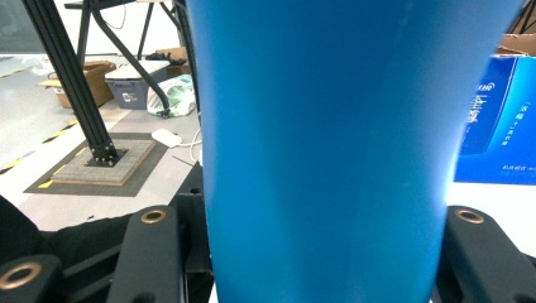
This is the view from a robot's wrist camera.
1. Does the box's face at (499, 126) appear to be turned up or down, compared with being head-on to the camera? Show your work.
Normal (right, down, forward): (-0.11, 0.56, -0.82)
Result: down
